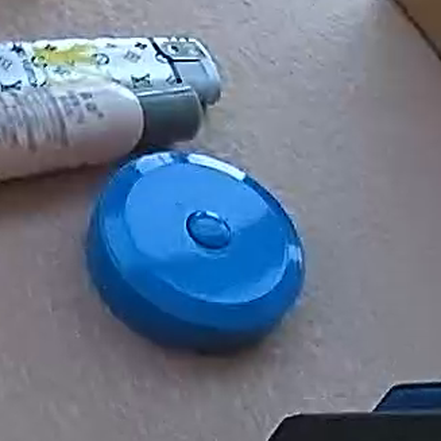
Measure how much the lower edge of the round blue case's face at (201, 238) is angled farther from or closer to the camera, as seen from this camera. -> 38° closer.
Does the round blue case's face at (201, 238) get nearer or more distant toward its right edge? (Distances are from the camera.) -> More distant.
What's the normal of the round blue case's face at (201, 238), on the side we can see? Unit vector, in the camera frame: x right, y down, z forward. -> x=0.39, y=-0.58, z=-0.71
